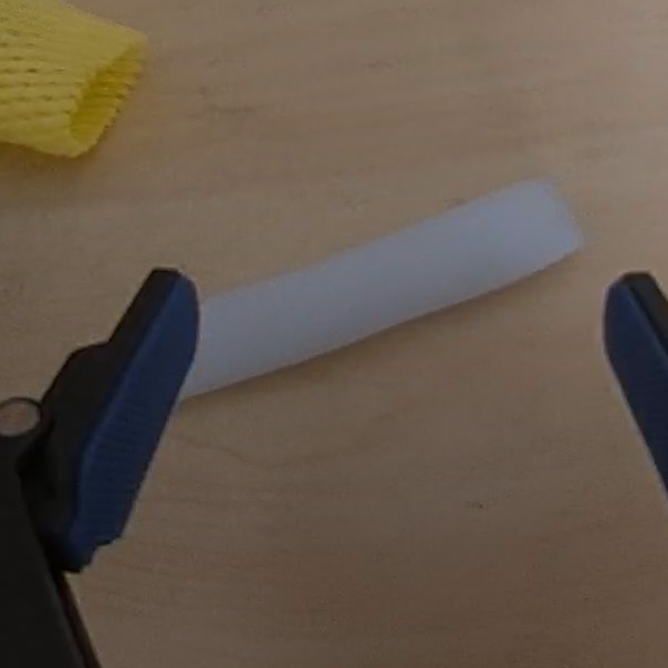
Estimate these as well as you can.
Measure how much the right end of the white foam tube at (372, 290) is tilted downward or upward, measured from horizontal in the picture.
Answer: up by 20°
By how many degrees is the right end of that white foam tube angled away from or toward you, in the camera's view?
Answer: toward by 6°
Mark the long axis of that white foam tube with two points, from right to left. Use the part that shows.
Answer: (571, 210) and (170, 358)
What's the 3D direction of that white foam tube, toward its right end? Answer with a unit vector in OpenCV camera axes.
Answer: [0.93, -0.34, -0.17]
